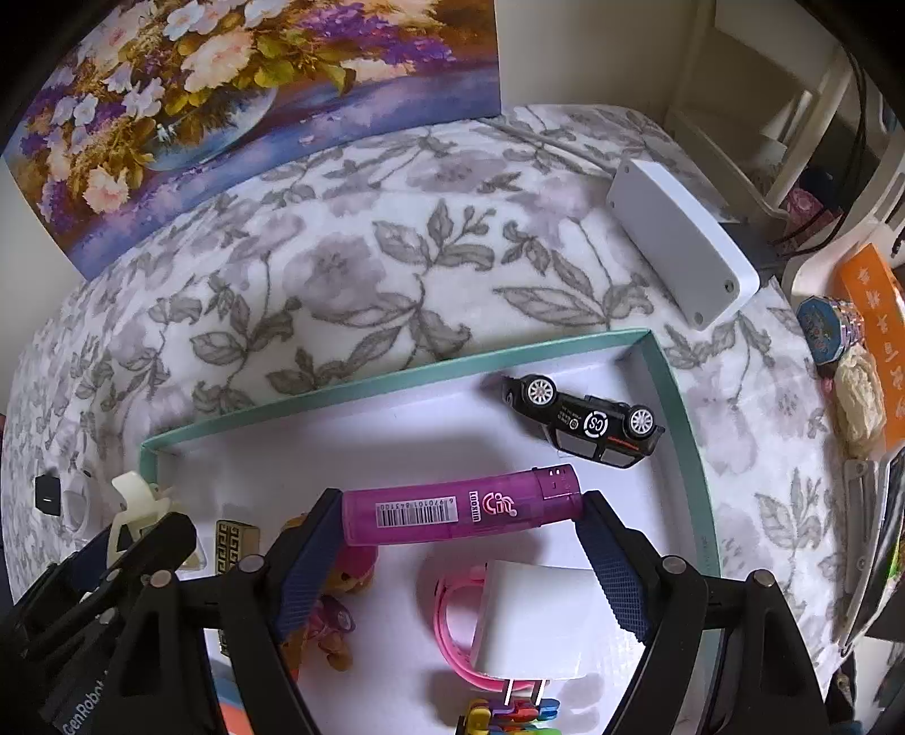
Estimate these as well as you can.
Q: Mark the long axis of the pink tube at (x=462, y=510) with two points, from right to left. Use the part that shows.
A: (x=580, y=491) and (x=343, y=519)
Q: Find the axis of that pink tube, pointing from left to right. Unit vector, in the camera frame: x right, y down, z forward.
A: [0.99, -0.12, 0.01]
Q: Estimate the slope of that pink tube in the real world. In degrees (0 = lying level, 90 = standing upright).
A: 2°
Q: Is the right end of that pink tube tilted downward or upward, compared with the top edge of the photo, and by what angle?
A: 7° upward
